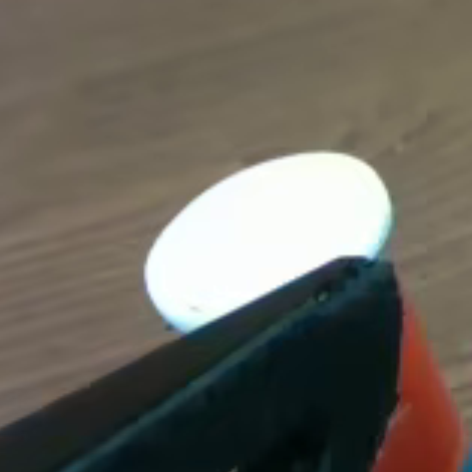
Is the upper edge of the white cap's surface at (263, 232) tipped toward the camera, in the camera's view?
No.
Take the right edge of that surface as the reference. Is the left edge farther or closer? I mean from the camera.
Farther.
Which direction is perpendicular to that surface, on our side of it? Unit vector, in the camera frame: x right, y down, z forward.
(-0.33, -0.69, -0.64)
